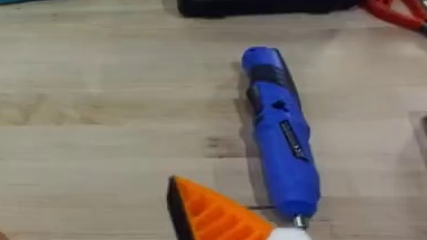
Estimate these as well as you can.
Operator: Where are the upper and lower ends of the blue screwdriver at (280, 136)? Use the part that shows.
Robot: (261, 44) and (300, 228)
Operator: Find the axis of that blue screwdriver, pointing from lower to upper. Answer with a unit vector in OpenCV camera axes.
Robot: (-0.11, -0.83, 0.54)
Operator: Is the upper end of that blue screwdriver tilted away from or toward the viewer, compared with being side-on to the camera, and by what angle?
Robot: 31° away
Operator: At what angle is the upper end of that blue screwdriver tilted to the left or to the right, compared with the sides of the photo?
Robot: 12° left
